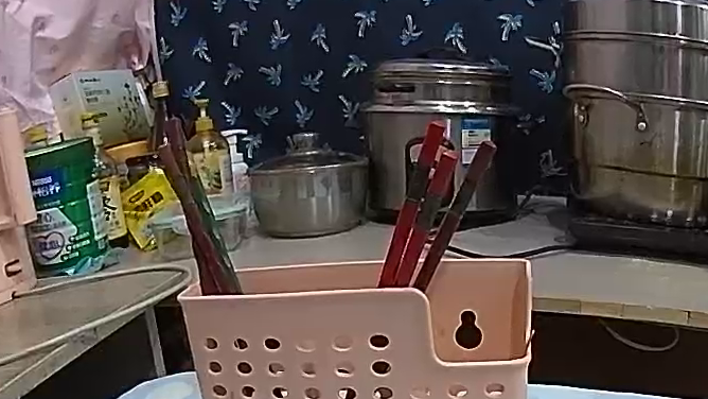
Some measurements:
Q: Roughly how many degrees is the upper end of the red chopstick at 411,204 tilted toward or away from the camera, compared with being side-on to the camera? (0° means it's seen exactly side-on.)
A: Toward by 19 degrees
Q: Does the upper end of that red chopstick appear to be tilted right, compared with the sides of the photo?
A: Yes
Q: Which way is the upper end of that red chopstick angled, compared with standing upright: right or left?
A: Right
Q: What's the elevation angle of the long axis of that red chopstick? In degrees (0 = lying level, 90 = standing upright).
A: 68 degrees
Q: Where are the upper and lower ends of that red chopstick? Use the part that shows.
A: 439,120 and 384,288
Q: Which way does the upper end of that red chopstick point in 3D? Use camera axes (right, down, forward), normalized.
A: (0.24, -0.91, -0.33)
